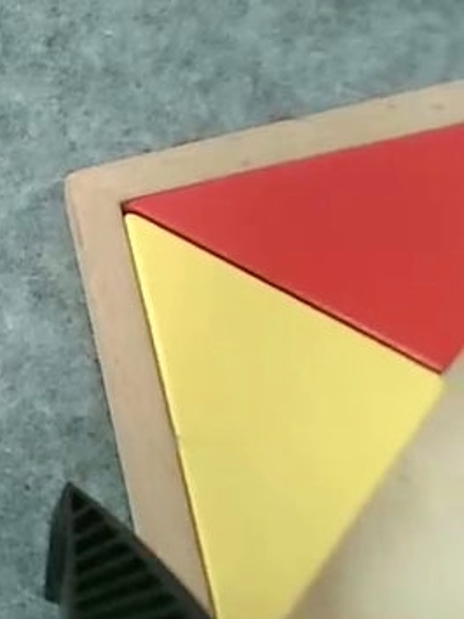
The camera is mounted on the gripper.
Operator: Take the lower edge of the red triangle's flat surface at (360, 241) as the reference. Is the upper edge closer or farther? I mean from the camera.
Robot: Farther.
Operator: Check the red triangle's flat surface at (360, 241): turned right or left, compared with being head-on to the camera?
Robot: Right.
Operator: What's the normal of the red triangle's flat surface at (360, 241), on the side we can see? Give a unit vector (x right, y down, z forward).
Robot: [0.18, -0.36, -0.91]
